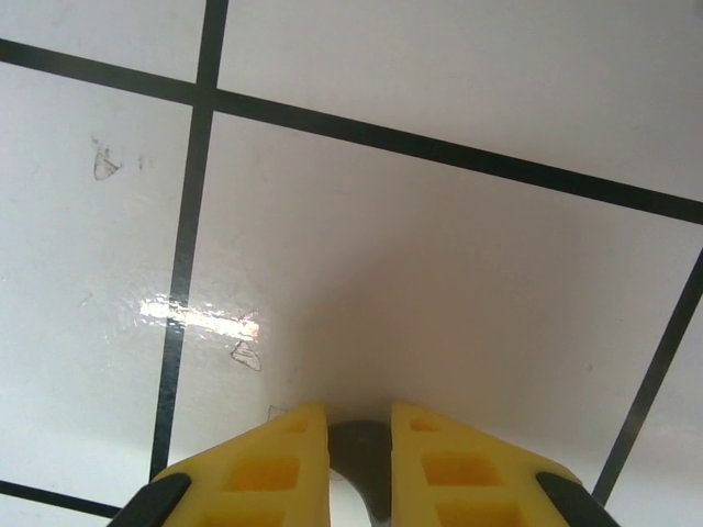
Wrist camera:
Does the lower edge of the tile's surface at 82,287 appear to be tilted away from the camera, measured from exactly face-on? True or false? True
